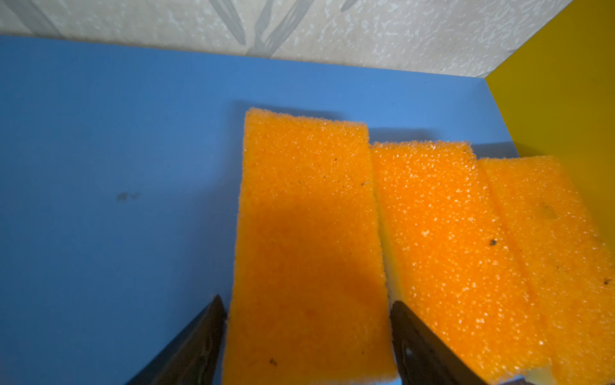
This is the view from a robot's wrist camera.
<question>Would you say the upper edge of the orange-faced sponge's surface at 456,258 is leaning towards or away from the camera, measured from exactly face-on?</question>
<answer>away from the camera</answer>
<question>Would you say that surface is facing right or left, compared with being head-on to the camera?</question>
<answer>right</answer>
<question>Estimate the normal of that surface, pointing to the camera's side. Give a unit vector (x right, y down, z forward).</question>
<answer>(0.18, -0.33, -0.93)</answer>
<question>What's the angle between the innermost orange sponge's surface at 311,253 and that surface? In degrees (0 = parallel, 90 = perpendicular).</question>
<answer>3°</answer>
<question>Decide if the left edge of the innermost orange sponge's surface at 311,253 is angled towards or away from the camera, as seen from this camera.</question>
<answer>towards the camera</answer>
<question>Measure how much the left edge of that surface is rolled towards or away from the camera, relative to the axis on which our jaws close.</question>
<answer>towards the camera by 11°</answer>
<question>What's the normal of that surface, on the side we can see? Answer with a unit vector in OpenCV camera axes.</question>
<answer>(0.20, -0.37, -0.91)</answer>
